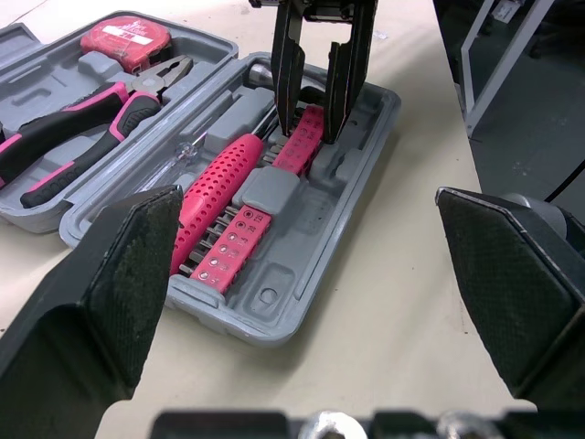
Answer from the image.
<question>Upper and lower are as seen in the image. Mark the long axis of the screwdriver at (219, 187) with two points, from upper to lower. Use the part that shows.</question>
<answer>(276, 107) and (160, 268)</answer>
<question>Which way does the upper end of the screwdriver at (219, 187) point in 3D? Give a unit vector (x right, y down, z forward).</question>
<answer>[0.34, -0.71, 0.62]</answer>
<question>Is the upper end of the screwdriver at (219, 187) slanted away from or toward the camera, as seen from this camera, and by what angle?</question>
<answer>40° away from the camera</answer>
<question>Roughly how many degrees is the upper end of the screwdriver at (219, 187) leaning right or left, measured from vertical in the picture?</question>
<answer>36° right</answer>
